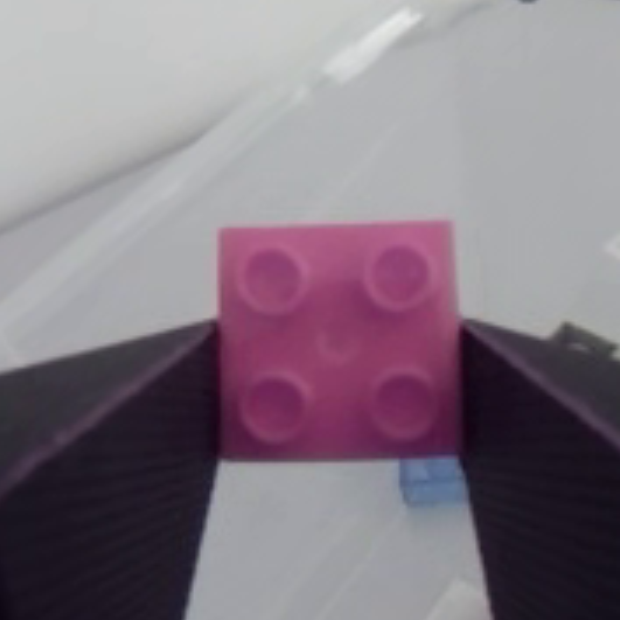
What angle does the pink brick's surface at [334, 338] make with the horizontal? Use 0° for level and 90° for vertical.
43 degrees

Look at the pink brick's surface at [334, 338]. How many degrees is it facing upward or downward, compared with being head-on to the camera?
down by 2 degrees

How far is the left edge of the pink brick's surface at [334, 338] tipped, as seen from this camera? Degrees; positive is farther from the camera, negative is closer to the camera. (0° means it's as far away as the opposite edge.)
1

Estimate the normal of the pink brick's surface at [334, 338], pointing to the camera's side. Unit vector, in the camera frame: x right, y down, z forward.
x=-0.05, y=0.00, z=-1.00

